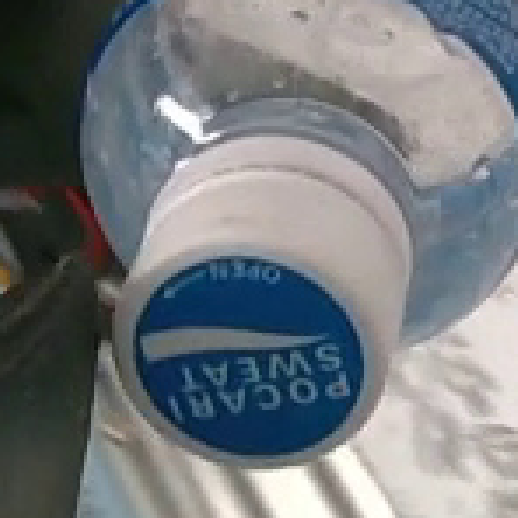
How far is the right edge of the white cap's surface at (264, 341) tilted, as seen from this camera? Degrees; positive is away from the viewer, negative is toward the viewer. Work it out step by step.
Normal (right, down, forward): x=-0.17, y=0.44, z=-0.88
Result: -11
